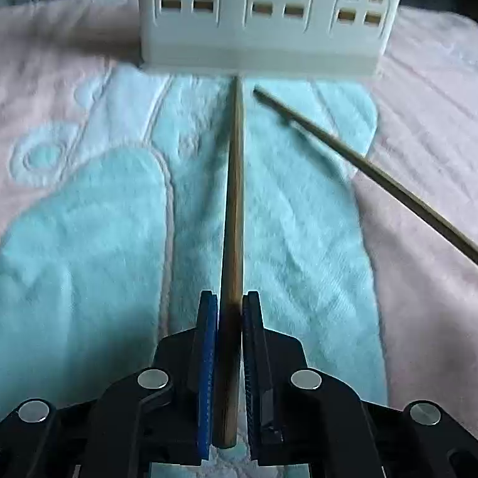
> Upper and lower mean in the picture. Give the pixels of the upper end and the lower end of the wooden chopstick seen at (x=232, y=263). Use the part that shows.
(x=239, y=77) and (x=224, y=448)
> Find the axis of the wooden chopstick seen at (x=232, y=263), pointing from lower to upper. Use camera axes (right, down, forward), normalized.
[0.02, -0.73, 0.69]
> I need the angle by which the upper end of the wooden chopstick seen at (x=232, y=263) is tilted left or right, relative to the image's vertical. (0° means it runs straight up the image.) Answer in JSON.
{"direction": "right", "degrees": 2}
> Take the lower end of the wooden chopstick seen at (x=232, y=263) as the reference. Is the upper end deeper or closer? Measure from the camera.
deeper
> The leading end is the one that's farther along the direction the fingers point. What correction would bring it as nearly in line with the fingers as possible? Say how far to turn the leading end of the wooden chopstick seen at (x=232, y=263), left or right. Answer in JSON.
{"turn": "left", "degrees": 2}
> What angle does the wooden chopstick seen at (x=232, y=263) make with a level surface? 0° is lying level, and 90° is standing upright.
7°
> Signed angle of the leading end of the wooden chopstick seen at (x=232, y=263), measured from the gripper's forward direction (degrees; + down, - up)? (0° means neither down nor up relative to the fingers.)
-26
